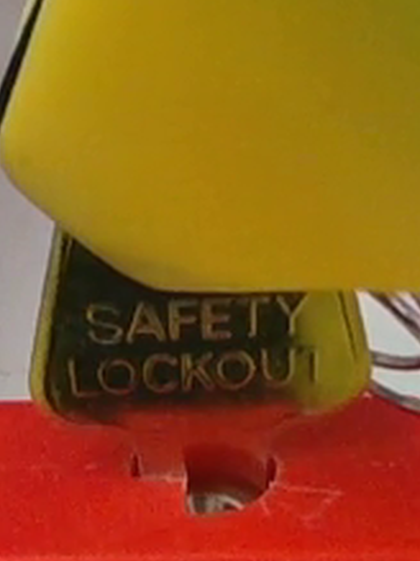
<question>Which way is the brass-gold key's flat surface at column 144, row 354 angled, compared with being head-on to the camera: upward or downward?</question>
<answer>downward</answer>
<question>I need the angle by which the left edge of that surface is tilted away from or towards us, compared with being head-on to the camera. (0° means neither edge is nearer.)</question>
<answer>away from us by 5°</answer>
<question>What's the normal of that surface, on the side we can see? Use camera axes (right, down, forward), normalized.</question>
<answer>x=-0.03, y=0.20, z=-0.98</answer>
